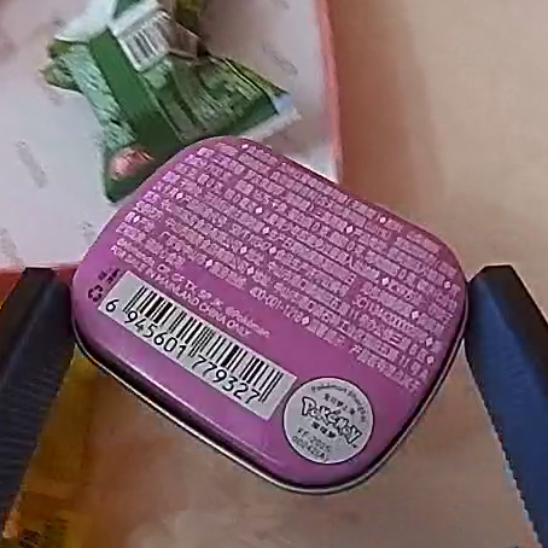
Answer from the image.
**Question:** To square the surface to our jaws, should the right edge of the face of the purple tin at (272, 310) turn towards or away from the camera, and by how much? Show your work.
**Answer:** Normal (right, down, forward): x=0.00, y=-0.41, z=-0.91
Line between the fingertips: x=1.00, y=0.00, z=0.00
Result: 0°

